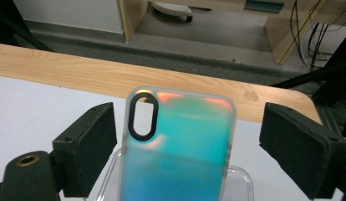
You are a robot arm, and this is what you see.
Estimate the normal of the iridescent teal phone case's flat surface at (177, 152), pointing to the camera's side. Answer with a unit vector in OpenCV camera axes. [-0.05, 0.05, -1.00]
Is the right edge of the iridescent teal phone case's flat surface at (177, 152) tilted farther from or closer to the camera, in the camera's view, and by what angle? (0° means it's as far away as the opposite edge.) closer by 2°
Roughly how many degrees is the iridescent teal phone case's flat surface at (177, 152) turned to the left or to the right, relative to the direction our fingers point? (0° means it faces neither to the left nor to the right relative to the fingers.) left by 4°
